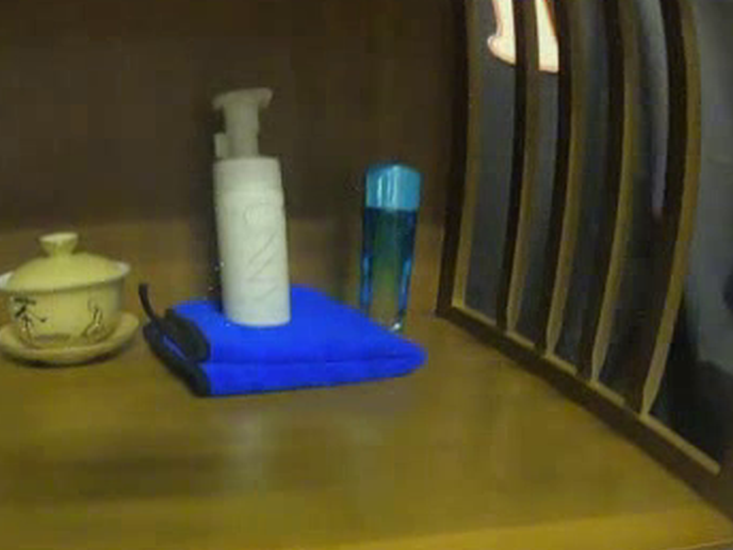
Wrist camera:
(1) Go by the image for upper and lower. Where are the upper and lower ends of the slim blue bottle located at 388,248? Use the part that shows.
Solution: 393,163 and 379,333
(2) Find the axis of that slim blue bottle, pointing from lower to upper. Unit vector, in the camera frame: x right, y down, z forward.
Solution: [0.08, -0.94, -0.34]
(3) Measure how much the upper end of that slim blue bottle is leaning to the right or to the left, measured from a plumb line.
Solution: 2 deg left
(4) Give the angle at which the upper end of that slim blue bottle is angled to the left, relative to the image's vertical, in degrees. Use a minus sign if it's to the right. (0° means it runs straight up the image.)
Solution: -5
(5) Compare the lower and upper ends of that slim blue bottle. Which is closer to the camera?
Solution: Upper
